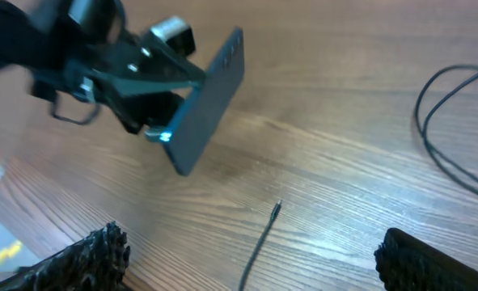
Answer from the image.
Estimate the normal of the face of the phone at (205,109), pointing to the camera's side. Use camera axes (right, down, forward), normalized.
(0.91, 0.32, -0.26)
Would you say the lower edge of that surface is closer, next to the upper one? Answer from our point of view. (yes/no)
No
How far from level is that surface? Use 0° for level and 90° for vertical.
75 deg
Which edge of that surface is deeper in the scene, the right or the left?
The right edge
